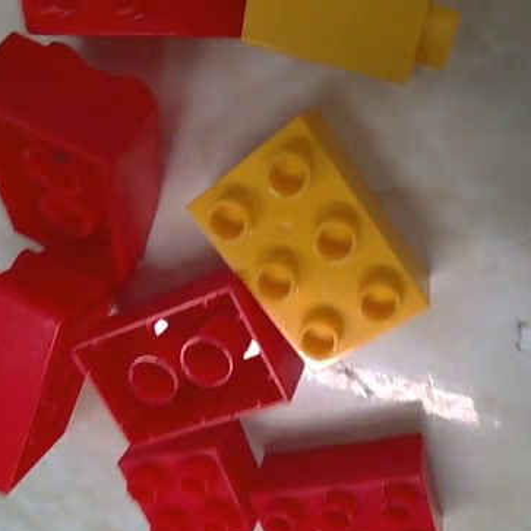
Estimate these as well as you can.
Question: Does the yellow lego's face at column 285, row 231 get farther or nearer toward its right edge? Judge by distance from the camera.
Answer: Nearer.

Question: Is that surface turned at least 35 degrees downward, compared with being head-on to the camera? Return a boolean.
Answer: False

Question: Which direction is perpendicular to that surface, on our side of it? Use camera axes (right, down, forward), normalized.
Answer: (-0.22, 0.29, -0.93)

